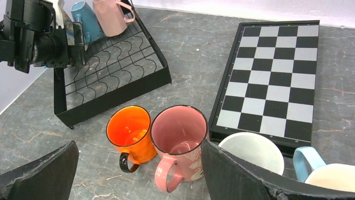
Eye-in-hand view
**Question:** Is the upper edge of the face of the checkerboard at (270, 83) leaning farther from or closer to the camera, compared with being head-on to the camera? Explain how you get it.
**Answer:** Normal (right, down, forward): [-0.18, -0.62, -0.76]
Result: Farther.

